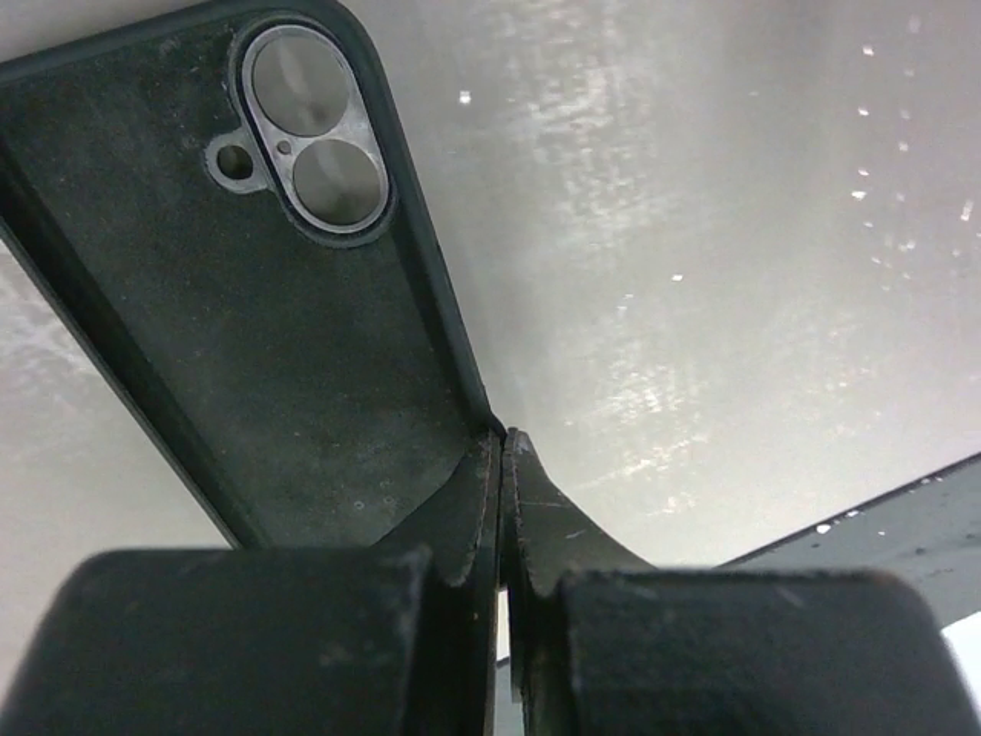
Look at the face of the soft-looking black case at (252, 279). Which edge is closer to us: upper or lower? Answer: The upper edge.
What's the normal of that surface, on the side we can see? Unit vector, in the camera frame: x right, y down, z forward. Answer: [0.21, 0.45, -0.87]
